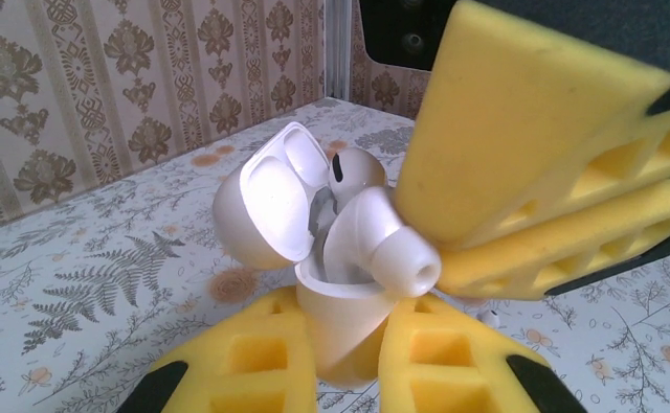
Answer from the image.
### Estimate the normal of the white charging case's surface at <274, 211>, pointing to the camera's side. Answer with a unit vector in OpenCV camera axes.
[0.81, -0.40, -0.44]

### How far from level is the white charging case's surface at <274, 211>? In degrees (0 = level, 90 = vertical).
54 degrees

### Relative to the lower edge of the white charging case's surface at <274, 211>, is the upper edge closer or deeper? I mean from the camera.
Deeper

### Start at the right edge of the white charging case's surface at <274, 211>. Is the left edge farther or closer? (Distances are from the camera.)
Closer

